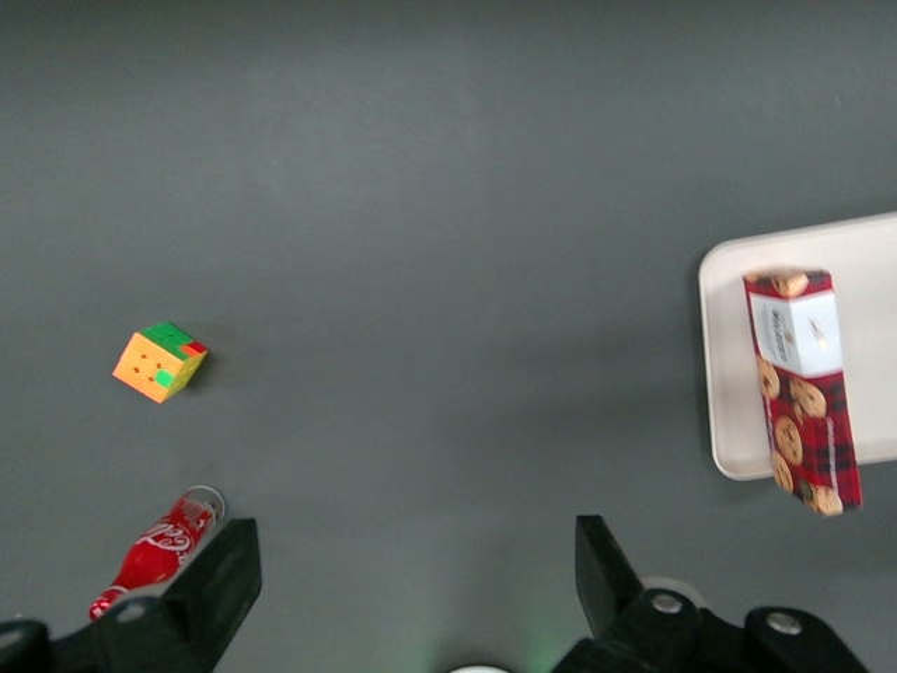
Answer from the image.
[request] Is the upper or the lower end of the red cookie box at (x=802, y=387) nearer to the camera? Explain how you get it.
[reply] Ends: lower (x=822, y=515); upper (x=783, y=267)
Axis, upper to lower (right, down, forward): [0.23, 0.97, 0.11]
Result: The upper end
